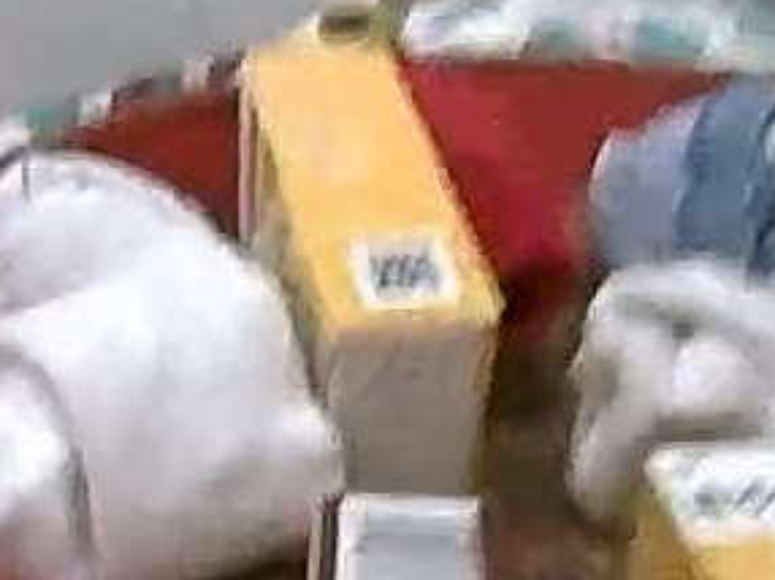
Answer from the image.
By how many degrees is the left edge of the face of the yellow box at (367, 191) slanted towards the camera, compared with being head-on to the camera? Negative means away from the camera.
2
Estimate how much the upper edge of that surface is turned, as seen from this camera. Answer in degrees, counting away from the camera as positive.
52
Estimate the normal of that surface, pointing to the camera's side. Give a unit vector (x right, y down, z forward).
x=0.03, y=-0.75, z=-0.66
